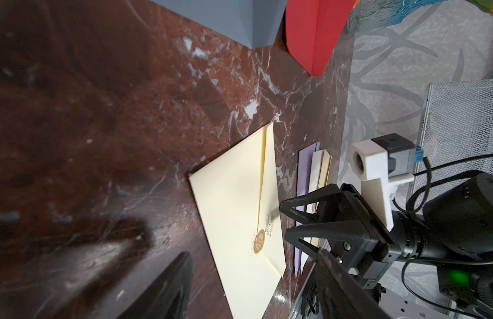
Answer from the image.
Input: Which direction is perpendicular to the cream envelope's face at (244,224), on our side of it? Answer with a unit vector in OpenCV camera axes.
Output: (0.80, 0.13, -0.59)
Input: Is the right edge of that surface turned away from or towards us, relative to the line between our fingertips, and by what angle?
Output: away from us by 55 deg
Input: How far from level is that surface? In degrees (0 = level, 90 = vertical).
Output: 0 deg
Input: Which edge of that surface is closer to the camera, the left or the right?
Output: the left edge
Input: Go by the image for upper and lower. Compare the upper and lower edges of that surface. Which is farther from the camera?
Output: the lower edge
